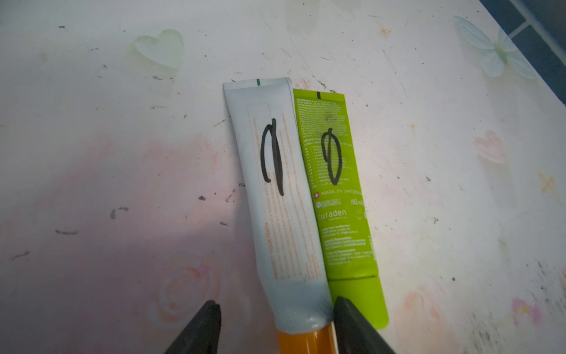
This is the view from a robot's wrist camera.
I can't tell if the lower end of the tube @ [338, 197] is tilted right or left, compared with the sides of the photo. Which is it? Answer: Right.
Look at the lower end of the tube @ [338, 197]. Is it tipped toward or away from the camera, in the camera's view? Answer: Toward.
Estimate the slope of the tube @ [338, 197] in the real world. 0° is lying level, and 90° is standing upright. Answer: 8°.
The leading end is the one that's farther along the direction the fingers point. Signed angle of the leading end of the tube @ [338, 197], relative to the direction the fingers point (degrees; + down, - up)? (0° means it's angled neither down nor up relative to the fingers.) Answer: -40
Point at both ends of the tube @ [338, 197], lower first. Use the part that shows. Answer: [365, 329] and [314, 81]
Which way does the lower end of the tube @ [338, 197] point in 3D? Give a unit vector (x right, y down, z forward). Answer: (0.09, 0.89, -0.44)
